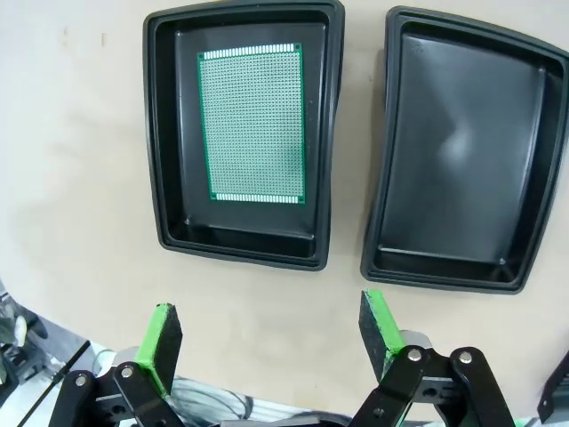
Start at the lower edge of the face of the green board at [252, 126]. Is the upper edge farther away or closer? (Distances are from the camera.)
Closer.
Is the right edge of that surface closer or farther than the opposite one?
Closer.
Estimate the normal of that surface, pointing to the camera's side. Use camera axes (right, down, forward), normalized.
[-0.22, 0.39, -0.90]
